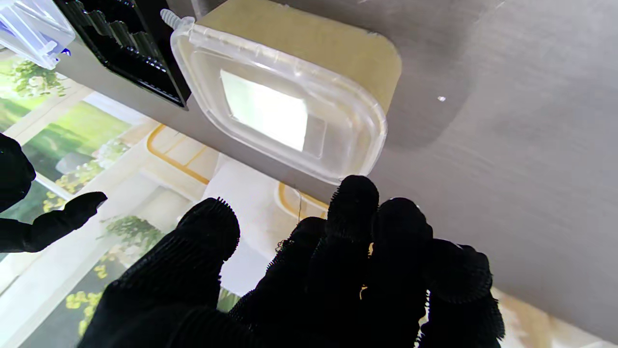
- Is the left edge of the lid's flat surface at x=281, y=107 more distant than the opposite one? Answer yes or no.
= yes
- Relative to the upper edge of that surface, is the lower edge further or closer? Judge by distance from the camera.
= further
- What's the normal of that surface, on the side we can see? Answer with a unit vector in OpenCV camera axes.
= [-0.49, 0.75, -0.44]
